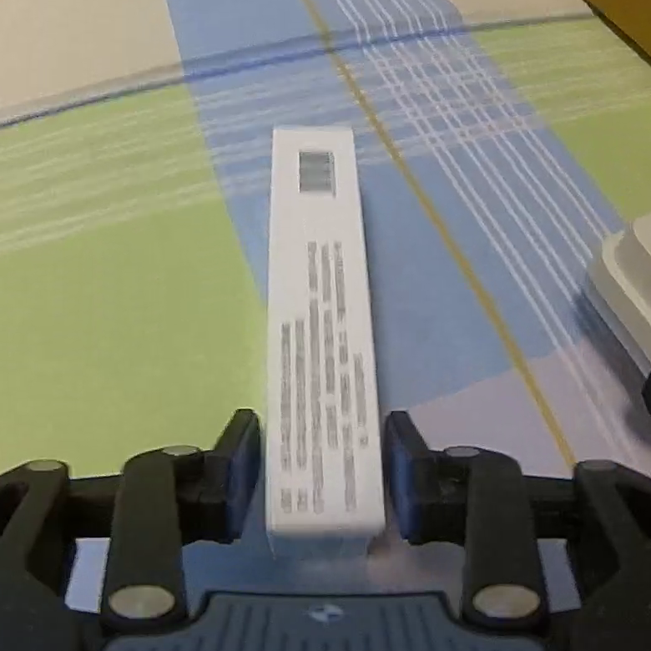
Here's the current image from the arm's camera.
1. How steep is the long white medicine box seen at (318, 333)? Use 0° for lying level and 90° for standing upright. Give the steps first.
Ends: lower (324, 539); upper (314, 126)
Axis, upper to lower (right, down, forward): (0.03, 0.86, -0.51)
Up: (0.06, -0.46, -0.88)
Result: 3 deg
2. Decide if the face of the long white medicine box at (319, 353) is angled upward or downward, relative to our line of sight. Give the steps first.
Normal (right, down, forward): (0.03, -0.51, -0.86)
Result: up
